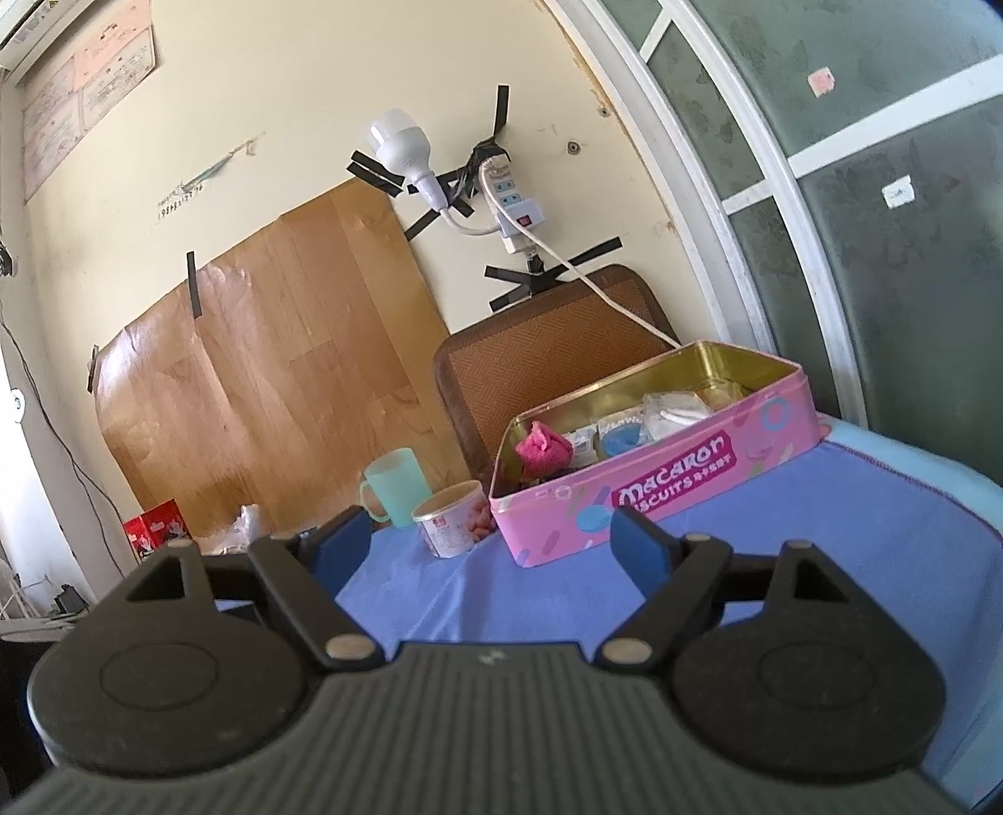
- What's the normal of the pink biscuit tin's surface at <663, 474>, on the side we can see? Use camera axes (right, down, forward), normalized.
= (-0.08, 0.23, -0.97)
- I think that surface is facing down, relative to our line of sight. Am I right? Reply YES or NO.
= YES
